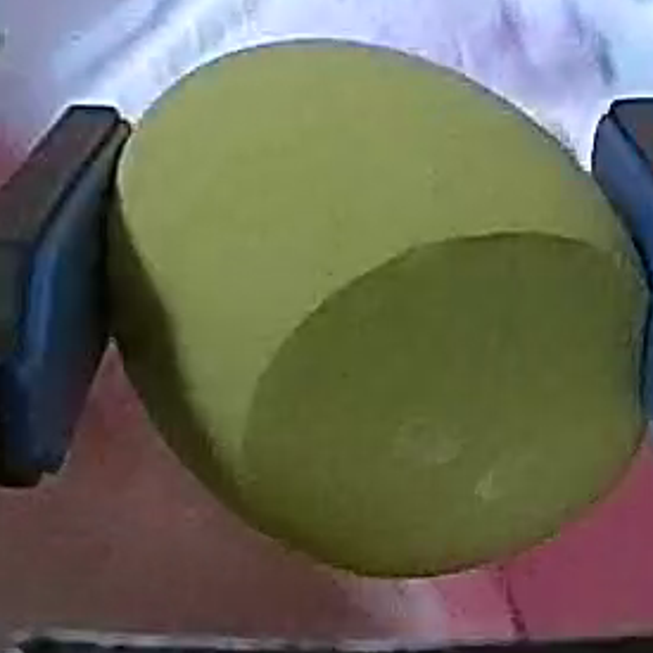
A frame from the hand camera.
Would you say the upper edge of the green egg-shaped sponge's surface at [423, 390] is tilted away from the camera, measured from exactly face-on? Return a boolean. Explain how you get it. Normal (right, down, forward): (0.26, 0.49, -0.84)
Result: false
